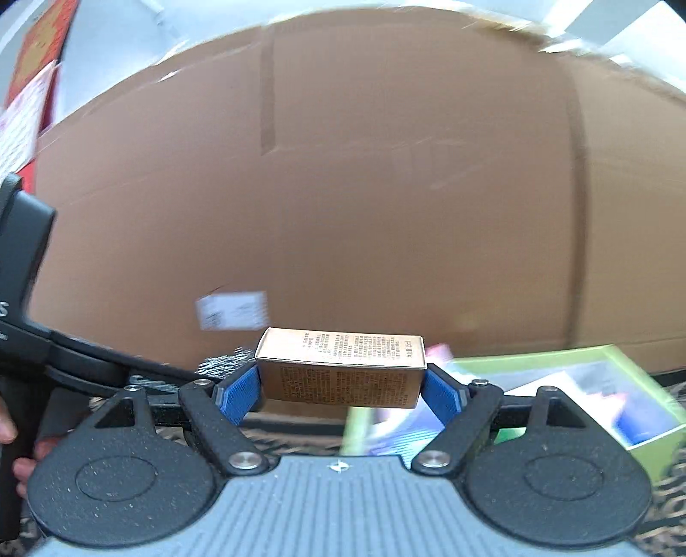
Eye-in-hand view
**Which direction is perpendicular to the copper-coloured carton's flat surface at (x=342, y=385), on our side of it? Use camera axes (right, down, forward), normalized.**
x=-0.07, y=0.40, z=-0.91

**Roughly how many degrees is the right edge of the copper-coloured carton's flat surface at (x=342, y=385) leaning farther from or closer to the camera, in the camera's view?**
5° closer to the camera

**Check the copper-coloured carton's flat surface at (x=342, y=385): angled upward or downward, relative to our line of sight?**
downward

